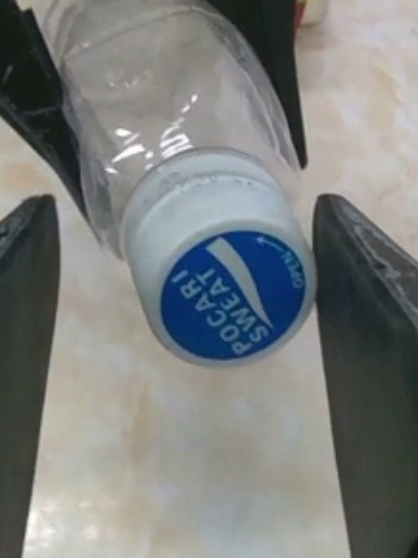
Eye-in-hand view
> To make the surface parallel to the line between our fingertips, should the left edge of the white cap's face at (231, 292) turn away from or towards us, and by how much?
Turn it 11 deg away from us
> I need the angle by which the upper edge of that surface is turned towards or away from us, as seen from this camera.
35 deg towards
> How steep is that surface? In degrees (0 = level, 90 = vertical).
54 deg
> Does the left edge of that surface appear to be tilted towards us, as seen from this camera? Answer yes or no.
Yes
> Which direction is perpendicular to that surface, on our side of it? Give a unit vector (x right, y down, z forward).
[0.20, 0.55, -0.81]
